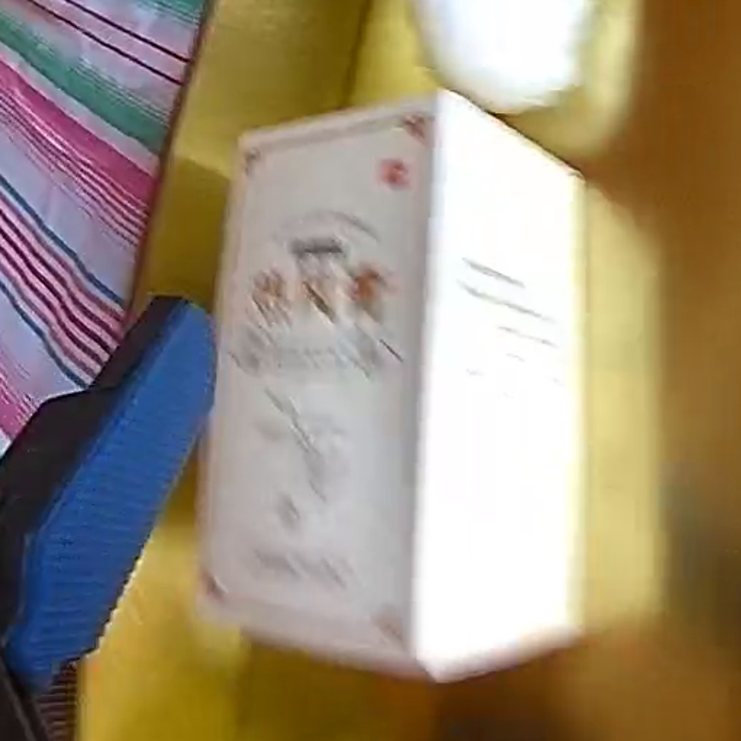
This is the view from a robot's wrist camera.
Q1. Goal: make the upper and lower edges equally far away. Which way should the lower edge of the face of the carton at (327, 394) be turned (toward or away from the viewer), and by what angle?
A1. turn it 7 degrees away from the viewer

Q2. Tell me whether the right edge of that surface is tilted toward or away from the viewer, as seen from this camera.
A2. toward the viewer

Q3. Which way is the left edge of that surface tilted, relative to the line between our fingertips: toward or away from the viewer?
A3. away from the viewer

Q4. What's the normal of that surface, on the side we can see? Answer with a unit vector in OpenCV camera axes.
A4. [-0.60, -0.11, -0.79]

